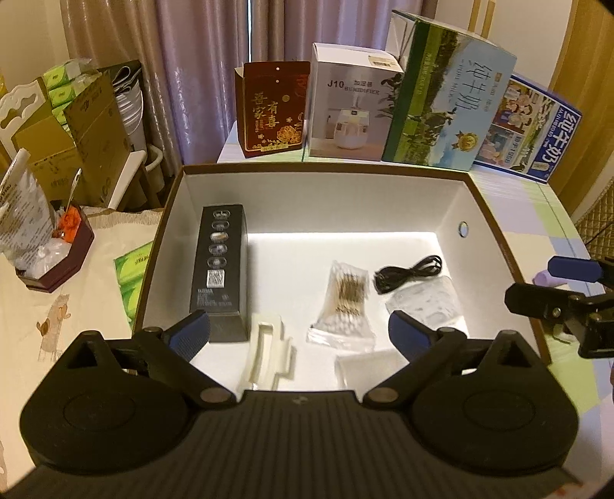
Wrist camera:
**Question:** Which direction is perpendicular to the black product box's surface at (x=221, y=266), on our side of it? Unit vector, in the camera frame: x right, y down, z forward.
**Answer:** (0.11, -0.59, -0.80)

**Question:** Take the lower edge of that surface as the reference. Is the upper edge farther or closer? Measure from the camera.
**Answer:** Farther.

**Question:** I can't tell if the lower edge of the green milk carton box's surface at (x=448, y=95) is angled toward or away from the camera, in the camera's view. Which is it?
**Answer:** Away.

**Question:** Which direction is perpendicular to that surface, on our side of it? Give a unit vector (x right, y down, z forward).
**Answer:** (0.04, 0.82, -0.57)

